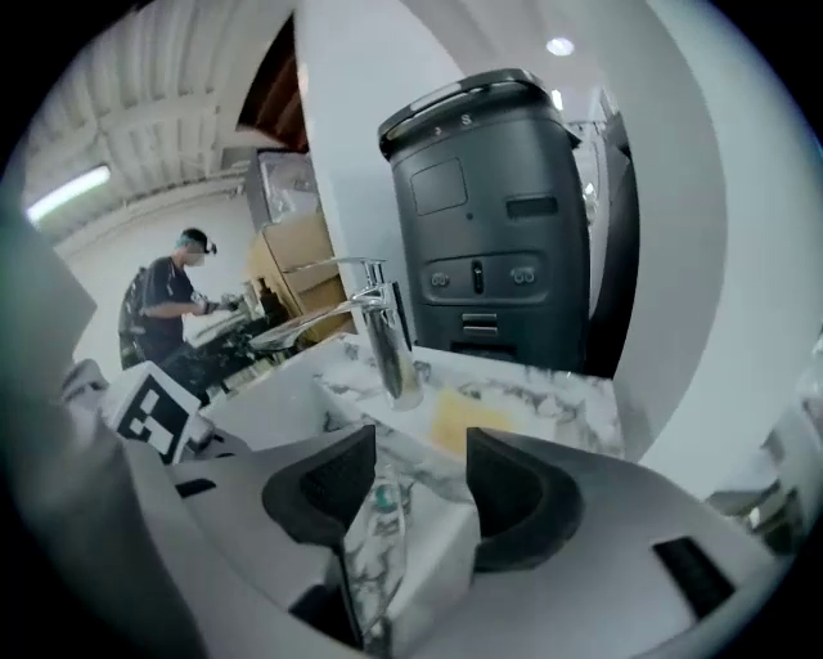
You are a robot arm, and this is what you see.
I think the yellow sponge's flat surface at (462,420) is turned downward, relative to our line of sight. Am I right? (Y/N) N
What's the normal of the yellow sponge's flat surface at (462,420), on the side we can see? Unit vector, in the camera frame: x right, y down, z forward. (-0.19, -0.90, -0.40)
